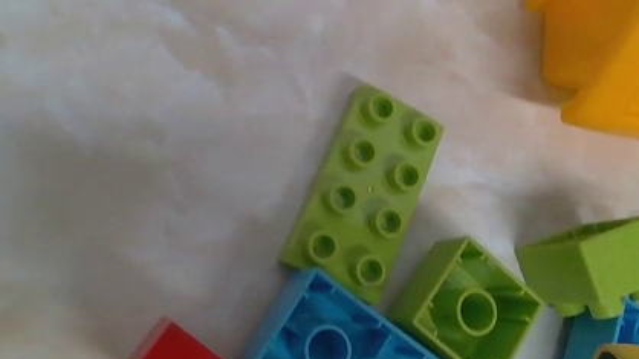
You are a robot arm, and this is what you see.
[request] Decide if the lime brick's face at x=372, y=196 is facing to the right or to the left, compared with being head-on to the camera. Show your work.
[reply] Normal (right, down, forward): (0.29, -0.18, -0.94)
Result: Right.
